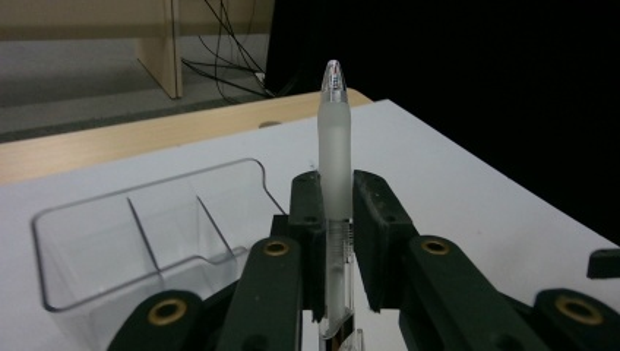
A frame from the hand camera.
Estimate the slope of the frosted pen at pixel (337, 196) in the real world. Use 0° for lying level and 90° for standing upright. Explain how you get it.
Ends: lower (341, 339); upper (333, 60)
Axis, upper to lower (right, down, forward): x=0.01, y=0.98, z=-0.19
Up: x=0.21, y=-0.75, z=-0.62
Result: 38°

